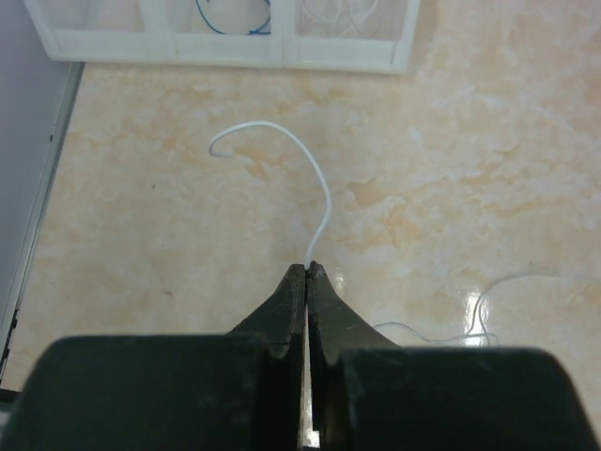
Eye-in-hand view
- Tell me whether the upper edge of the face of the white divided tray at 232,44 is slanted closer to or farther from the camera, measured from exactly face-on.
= closer to the camera
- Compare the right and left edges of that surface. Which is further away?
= the left edge
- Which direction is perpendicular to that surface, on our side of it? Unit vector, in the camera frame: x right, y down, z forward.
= (-0.08, 0.70, -0.71)
